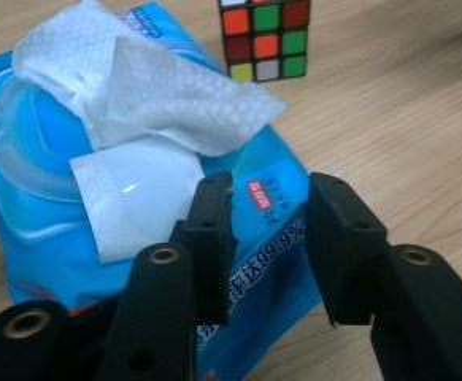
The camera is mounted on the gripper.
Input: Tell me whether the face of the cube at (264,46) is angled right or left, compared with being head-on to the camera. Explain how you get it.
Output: Normal (right, down, forward): (0.10, 0.75, -0.65)
Result: Right.
